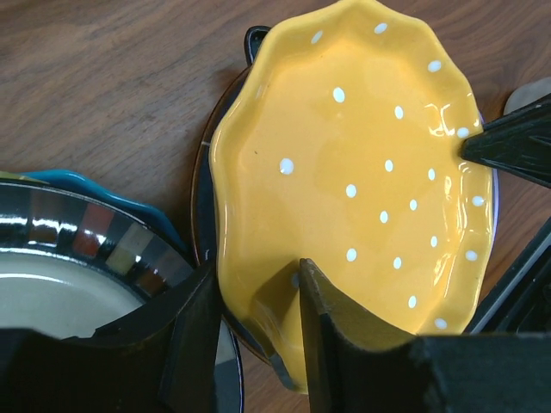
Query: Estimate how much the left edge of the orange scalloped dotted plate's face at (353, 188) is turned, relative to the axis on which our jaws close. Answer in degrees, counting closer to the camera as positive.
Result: 31
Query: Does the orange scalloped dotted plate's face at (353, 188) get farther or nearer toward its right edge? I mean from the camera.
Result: Farther
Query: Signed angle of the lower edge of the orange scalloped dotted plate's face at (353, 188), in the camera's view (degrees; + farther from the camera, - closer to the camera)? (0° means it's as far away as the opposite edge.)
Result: -3
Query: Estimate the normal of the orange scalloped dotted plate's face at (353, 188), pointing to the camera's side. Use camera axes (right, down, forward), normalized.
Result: x=0.51, y=0.00, z=-0.86
